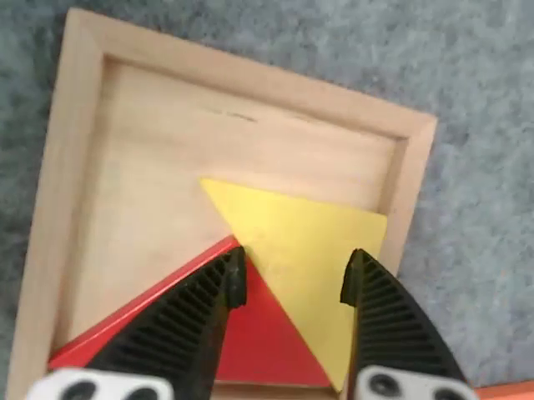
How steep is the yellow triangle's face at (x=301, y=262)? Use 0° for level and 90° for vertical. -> 2 degrees
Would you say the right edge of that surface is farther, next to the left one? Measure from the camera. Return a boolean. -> True
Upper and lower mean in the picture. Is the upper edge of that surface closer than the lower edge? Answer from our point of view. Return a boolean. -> True
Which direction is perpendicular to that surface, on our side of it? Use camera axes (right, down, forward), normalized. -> [0.22, 0.14, -0.96]
